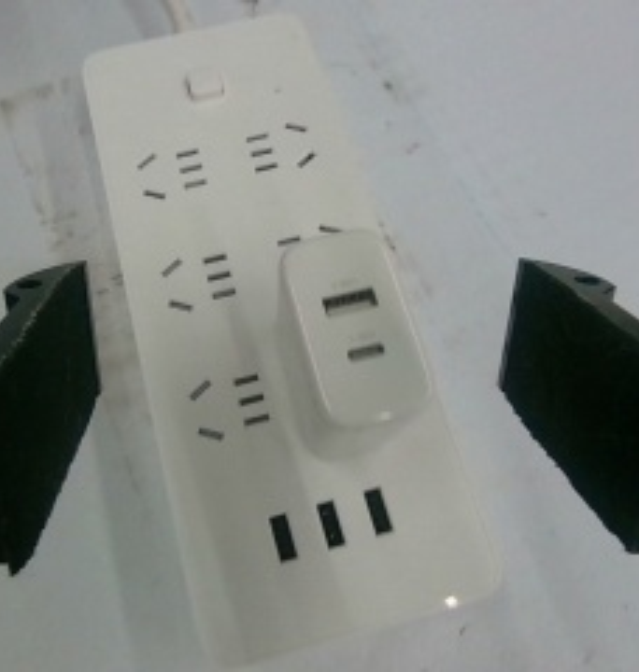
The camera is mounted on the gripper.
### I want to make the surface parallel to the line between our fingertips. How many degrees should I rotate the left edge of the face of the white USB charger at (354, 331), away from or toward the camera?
Turn it toward the camera by 4 degrees.

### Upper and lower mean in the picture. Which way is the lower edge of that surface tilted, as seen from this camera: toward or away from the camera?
Toward.

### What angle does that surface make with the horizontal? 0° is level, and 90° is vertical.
2 degrees.

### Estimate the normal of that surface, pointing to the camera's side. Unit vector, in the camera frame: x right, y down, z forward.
[0.04, -0.34, -0.94]

